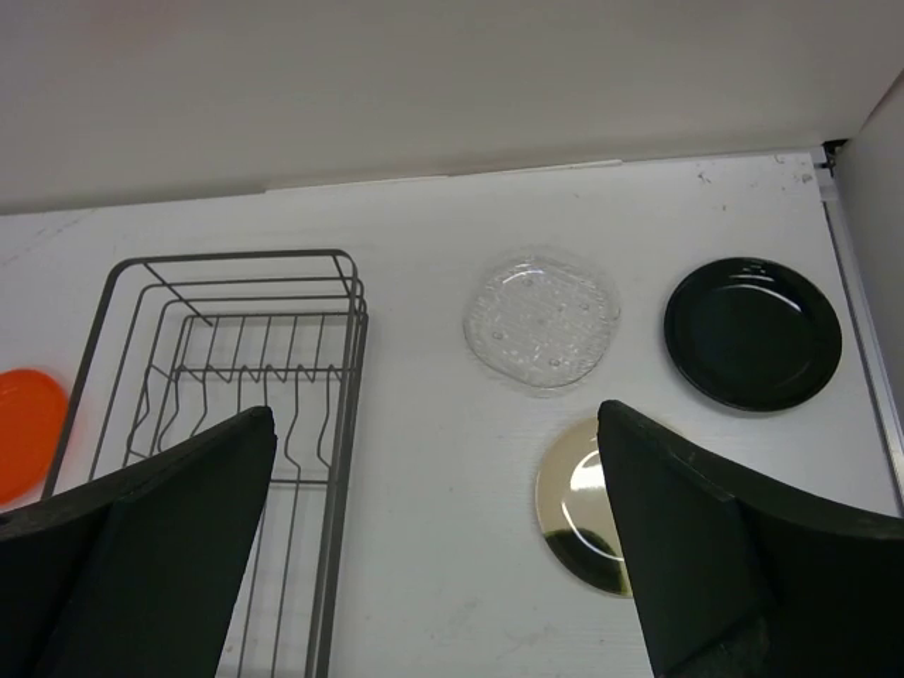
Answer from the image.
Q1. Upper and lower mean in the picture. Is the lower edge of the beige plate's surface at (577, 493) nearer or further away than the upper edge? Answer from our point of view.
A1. nearer

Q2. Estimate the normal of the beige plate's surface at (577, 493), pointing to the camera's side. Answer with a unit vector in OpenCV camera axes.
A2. [-0.19, -0.40, -0.90]

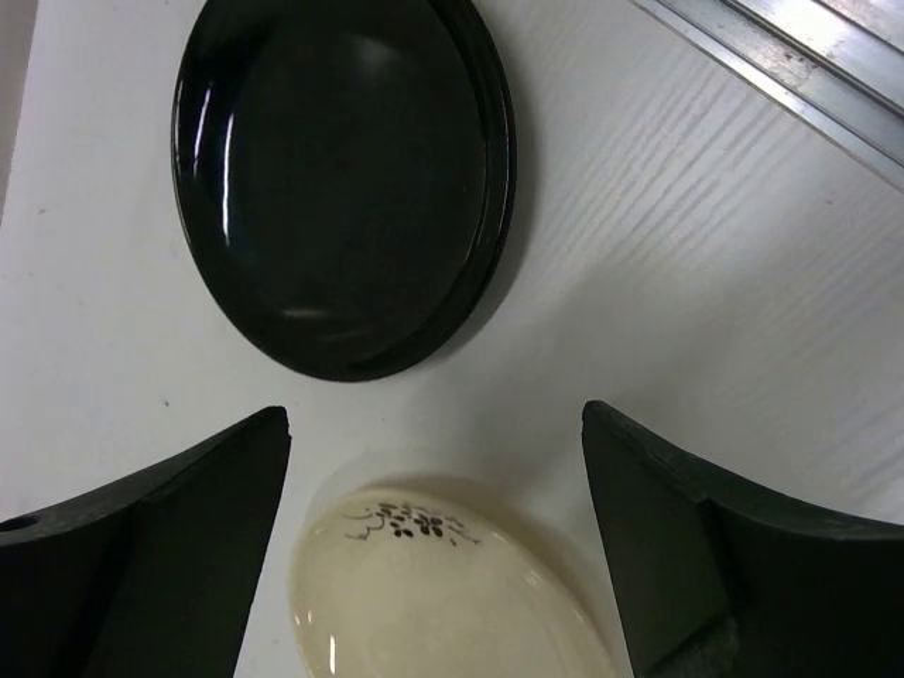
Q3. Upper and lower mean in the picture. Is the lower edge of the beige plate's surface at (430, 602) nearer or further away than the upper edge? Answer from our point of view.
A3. further away

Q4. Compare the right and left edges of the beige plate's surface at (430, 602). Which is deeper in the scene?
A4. left

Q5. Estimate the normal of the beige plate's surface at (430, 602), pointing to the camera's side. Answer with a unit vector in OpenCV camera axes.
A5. [-0.53, 0.24, -0.82]

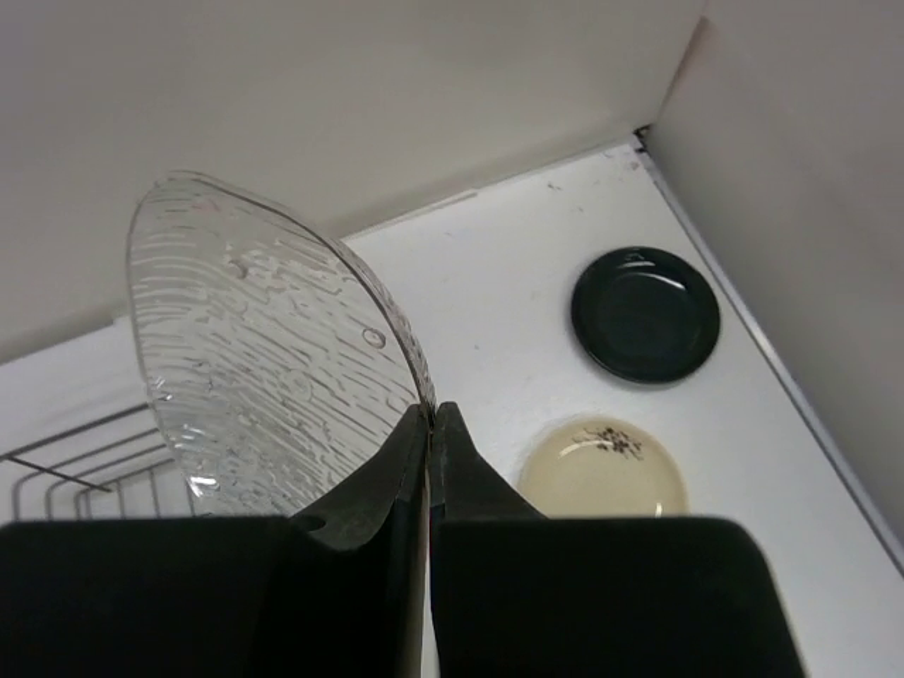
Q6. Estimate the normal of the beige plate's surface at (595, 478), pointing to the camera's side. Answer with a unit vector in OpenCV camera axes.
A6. [-0.08, -0.35, -0.93]

